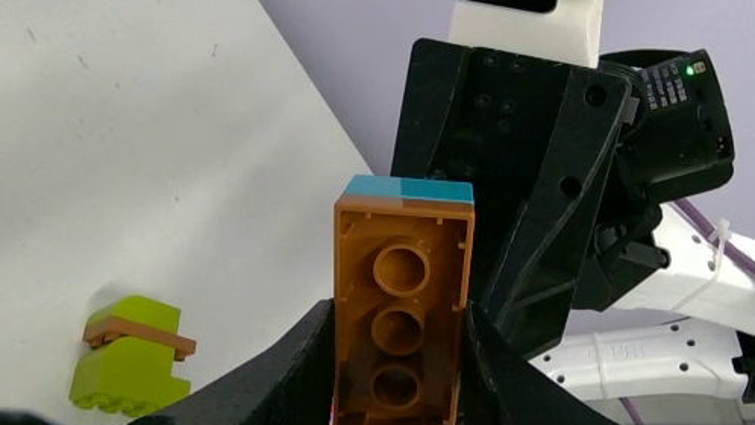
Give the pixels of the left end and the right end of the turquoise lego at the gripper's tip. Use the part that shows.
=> (x=345, y=183) and (x=474, y=193)
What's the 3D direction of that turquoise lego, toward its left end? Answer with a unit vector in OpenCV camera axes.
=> [-0.98, -0.07, 0.17]
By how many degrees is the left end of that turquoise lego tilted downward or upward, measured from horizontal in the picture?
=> 4° upward
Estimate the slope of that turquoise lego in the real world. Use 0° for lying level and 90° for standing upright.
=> 57°
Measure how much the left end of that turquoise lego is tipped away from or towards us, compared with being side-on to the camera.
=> 7° away from us
